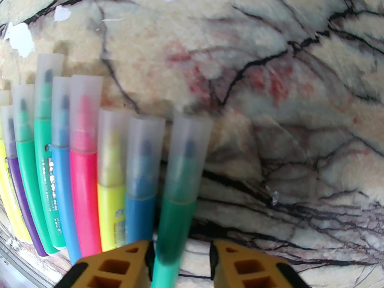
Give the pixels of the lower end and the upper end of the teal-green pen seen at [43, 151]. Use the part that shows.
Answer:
[60, 248] and [47, 52]
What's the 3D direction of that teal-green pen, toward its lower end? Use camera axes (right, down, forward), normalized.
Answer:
[-0.12, 0.97, 0.23]
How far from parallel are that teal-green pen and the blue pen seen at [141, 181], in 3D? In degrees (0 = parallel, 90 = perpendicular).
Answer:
2 degrees.
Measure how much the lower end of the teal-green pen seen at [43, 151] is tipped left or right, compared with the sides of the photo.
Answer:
Right by 4 degrees.
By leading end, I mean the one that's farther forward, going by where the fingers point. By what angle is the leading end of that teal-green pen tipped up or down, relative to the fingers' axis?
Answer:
Up by 72 degrees.
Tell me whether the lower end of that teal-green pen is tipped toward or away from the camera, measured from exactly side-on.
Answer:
Away from the camera.
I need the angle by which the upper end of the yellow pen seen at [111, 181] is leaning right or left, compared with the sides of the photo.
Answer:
Right by 1 degree.
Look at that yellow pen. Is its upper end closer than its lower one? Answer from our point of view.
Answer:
Yes.
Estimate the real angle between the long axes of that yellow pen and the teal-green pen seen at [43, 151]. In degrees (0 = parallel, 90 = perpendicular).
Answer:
3 degrees.
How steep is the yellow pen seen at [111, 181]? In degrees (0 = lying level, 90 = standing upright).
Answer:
6 degrees.
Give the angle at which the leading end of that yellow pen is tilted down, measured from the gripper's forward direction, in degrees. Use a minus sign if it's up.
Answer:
-68
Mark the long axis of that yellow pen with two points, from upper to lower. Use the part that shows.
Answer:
[115, 108] and [113, 252]
